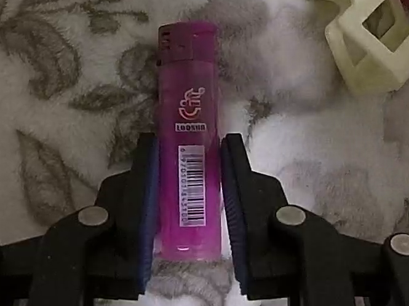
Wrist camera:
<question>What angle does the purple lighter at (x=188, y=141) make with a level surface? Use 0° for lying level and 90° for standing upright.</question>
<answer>5°.</answer>
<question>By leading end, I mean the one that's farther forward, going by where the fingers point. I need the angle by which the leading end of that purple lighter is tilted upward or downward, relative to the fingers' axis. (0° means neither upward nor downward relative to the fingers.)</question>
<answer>Up by 55°.</answer>
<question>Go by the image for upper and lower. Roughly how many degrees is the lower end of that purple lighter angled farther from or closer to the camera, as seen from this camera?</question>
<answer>Closer by 7°.</answer>
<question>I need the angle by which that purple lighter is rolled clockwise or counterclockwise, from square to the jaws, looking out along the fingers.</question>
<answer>CCW by 1°.</answer>
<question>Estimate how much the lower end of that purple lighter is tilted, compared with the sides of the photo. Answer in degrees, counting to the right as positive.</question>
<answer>1</answer>
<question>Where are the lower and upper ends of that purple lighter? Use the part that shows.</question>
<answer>(x=189, y=260) and (x=187, y=21)</answer>
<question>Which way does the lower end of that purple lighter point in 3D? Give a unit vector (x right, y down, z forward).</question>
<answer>[0.02, 1.00, -0.07]</answer>
